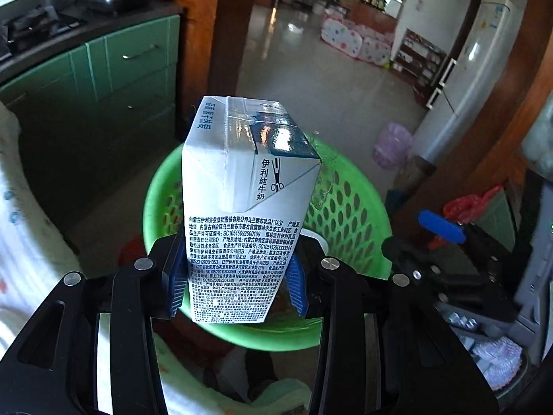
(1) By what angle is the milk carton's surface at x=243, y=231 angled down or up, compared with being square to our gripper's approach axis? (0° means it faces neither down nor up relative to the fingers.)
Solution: Down by 11 deg.
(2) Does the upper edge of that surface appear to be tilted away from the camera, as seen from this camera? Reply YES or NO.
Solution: NO
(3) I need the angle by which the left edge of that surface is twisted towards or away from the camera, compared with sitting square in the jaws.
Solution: Towards by 2 deg.
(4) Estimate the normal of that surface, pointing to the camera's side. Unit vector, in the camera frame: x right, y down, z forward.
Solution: x=0.17, y=0.62, z=-0.77
